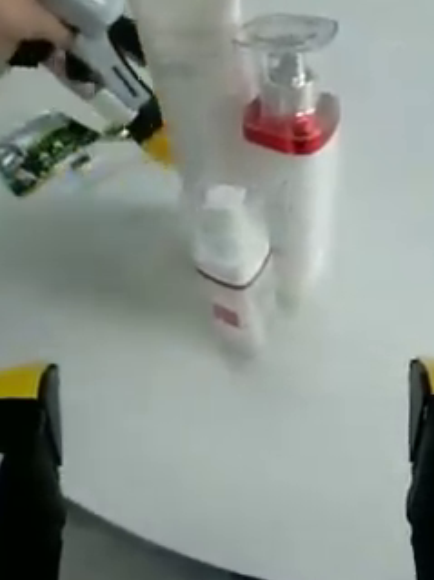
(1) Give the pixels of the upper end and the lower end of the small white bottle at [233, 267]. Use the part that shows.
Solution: [219, 184] and [248, 350]
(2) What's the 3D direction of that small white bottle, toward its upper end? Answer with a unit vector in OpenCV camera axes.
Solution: x=-0.15, y=-0.65, z=-0.74
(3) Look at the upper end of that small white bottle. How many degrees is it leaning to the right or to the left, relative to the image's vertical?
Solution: 10 degrees to the left
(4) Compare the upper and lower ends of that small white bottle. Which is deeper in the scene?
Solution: the lower end
